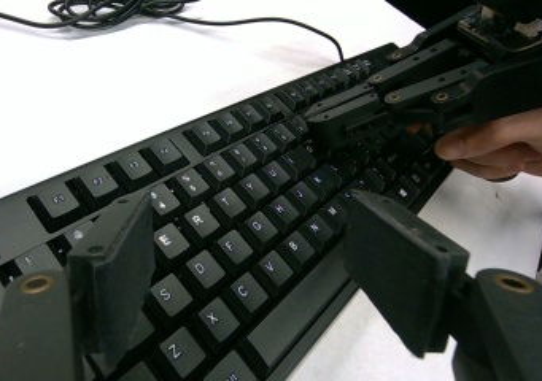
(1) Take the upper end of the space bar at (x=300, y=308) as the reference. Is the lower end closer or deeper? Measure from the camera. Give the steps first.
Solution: Ends: lower (x=251, y=365); upper (x=347, y=254)
Axis, upper to lower (right, down, forward): [-0.59, 0.43, -0.68]
Result: closer
